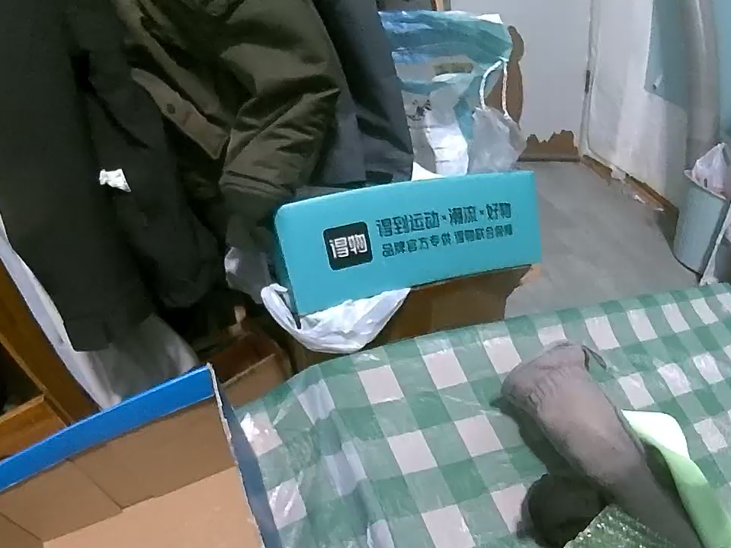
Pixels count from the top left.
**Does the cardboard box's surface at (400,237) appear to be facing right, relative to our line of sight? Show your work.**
Normal (right, down, forward): [0.32, 0.21, -0.92]
Result: Yes

